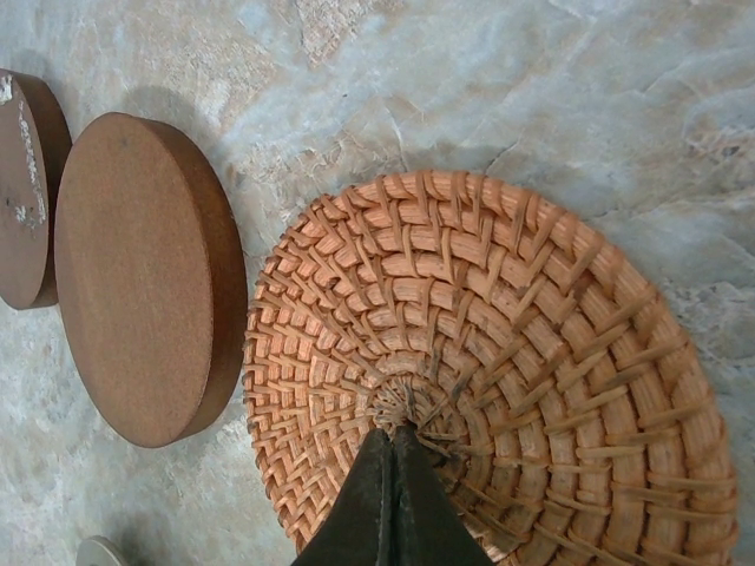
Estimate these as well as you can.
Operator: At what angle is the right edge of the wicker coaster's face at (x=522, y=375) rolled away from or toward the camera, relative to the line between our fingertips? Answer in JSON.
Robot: {"direction": "toward", "degrees": 36}
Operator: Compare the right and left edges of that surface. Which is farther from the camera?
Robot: Left.
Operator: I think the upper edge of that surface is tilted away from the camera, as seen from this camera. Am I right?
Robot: No.
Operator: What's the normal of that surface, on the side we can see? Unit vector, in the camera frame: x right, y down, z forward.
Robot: (-0.60, 0.09, -0.79)
